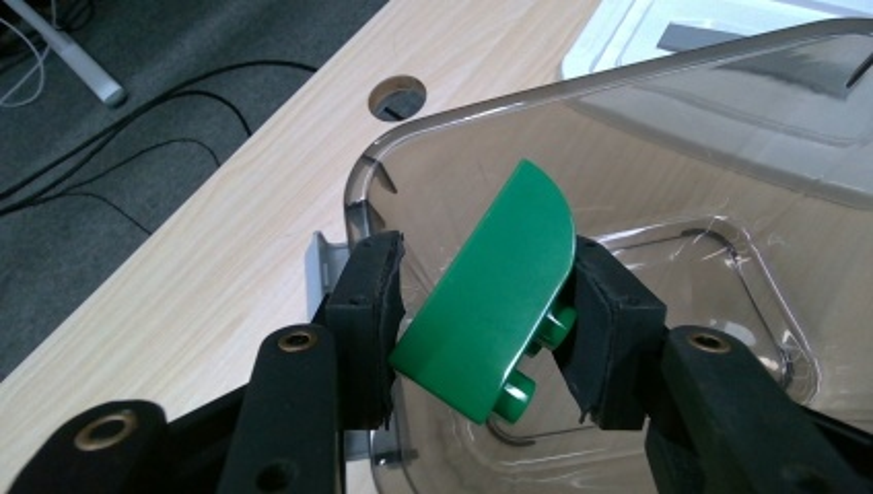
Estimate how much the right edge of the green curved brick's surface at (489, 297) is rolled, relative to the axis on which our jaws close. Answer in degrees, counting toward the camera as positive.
0
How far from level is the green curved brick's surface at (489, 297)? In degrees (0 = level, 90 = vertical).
10 deg
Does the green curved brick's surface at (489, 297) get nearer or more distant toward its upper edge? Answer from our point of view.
more distant
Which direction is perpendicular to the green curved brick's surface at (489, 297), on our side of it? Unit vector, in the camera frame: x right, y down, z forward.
x=0.00, y=-0.35, z=-0.94
